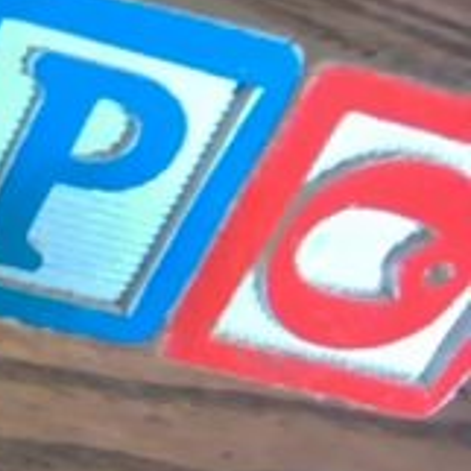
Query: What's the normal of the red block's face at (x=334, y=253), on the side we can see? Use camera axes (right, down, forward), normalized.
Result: (0.56, 0.48, -0.67)
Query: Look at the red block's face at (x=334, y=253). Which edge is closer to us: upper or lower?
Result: upper
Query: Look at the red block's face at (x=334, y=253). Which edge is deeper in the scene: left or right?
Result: right
